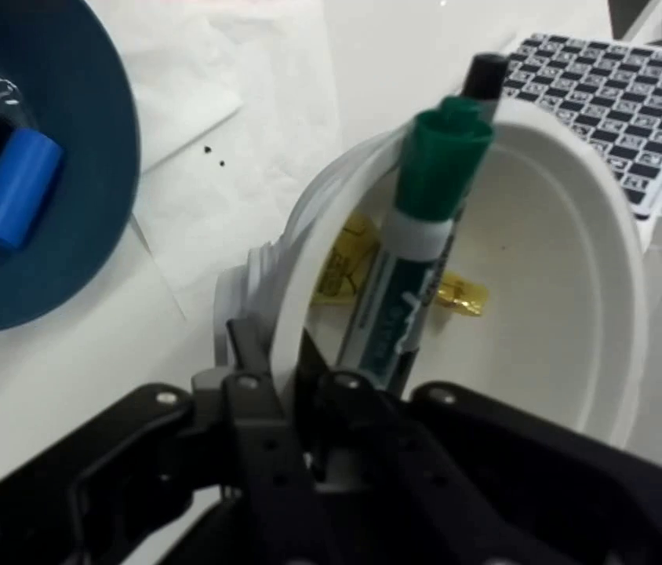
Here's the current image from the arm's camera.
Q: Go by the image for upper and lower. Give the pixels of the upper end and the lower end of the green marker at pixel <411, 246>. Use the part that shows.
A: <466, 98> and <361, 380>
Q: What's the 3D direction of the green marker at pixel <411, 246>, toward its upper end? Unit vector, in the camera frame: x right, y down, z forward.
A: x=0.23, y=-0.82, z=-0.52
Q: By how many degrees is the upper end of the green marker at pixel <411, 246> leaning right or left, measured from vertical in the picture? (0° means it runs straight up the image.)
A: 20 deg right
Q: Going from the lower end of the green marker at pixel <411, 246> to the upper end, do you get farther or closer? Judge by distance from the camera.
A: closer
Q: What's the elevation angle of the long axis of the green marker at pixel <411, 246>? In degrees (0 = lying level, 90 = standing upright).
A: 27 deg
